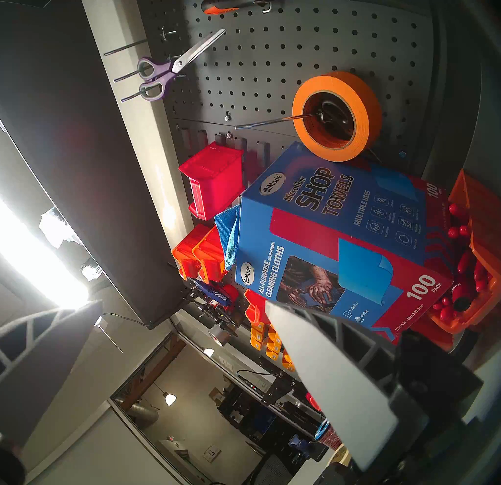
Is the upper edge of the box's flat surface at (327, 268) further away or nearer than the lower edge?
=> nearer
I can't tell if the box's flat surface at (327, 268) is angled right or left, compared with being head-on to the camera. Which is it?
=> left
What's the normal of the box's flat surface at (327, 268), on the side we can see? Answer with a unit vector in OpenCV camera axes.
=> x=-0.48, y=0.59, z=-0.65
